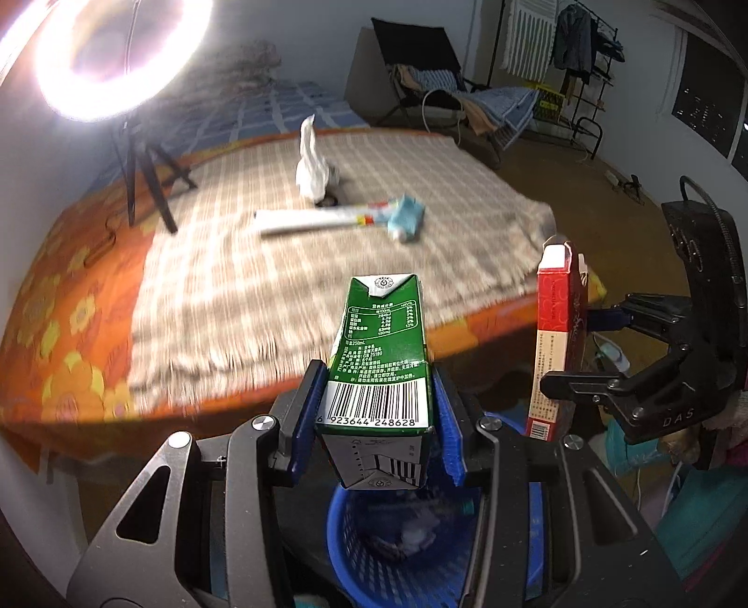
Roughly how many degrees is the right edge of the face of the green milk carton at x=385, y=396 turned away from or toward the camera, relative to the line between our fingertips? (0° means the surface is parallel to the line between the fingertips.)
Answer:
6° toward the camera.
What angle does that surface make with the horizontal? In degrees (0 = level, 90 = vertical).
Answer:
19°.
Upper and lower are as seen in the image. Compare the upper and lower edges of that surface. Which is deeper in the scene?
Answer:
The upper edge.
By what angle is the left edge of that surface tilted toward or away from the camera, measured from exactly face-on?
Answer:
5° away from the camera.
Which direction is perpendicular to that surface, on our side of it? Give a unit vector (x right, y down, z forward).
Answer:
[-0.10, -0.79, -0.60]
